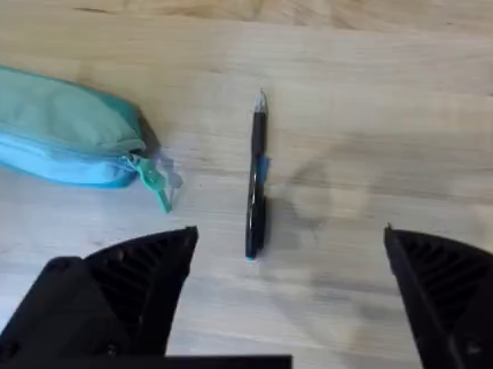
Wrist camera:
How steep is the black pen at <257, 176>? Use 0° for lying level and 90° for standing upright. 1°.
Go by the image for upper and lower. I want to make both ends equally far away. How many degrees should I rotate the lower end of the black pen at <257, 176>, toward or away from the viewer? Turn it 2° toward the viewer.
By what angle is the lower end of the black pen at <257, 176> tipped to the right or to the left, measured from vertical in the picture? 2° to the left.
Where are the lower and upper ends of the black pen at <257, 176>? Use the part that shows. <254, 259> and <260, 91>
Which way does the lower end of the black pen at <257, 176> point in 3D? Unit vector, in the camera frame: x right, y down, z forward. x=-0.04, y=1.00, z=0.05
